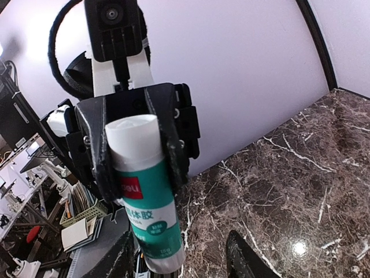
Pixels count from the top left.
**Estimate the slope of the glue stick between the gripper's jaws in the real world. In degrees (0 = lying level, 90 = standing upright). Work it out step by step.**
Ends: upper (128, 117); lower (171, 272)
Axis, lower to upper (right, down, forward): [-0.15, -0.95, -0.29]
Up: [-0.53, -0.76, -0.39]
Result: 65°.

